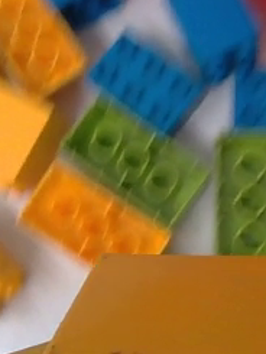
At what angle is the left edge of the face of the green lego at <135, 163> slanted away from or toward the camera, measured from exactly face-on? away by 11 degrees
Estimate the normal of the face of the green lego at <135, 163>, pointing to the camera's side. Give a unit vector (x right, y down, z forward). [-0.20, -0.15, -0.97]
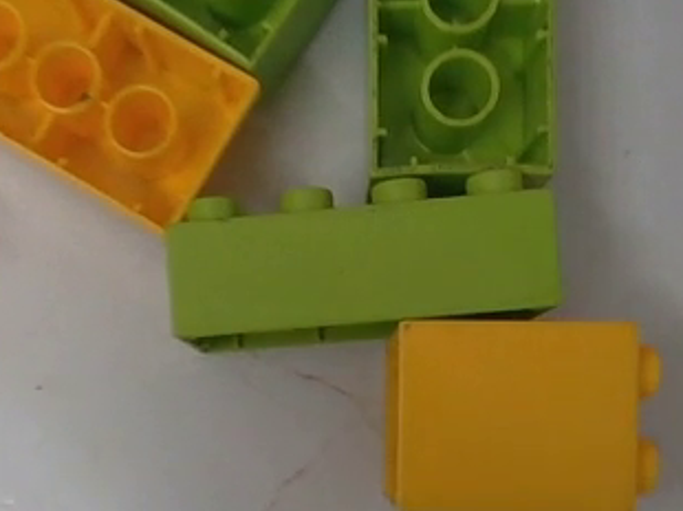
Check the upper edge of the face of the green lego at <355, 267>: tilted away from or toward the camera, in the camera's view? away
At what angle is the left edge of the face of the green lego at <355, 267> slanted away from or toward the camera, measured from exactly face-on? toward by 3 degrees
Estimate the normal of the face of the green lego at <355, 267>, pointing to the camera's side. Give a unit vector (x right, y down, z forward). [0.03, -0.18, -0.98]
